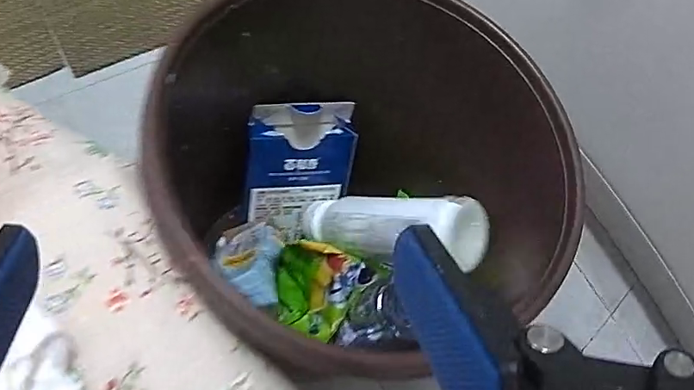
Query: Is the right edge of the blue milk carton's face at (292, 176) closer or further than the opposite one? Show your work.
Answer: Normal (right, down, forward): [0.35, 0.55, -0.76]
Result: further
